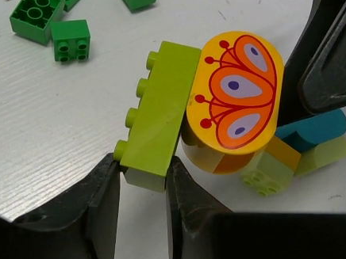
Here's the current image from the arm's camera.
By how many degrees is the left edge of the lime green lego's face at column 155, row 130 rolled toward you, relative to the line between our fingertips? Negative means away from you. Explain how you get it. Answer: Normal (right, down, forward): x=-0.04, y=-0.31, z=-0.95
Line between the fingertips: x=1.00, y=0.00, z=0.05
Result: -5
